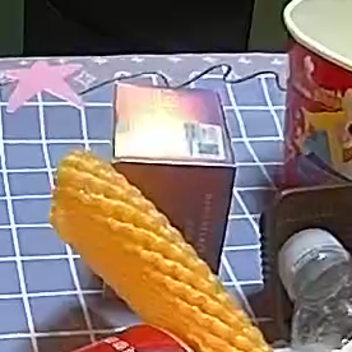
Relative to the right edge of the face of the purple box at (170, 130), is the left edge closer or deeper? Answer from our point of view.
closer
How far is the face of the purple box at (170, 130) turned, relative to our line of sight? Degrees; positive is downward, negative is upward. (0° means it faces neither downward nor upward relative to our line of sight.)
-61
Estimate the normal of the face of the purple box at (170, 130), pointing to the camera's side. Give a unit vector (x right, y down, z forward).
(0.10, -0.84, -0.53)
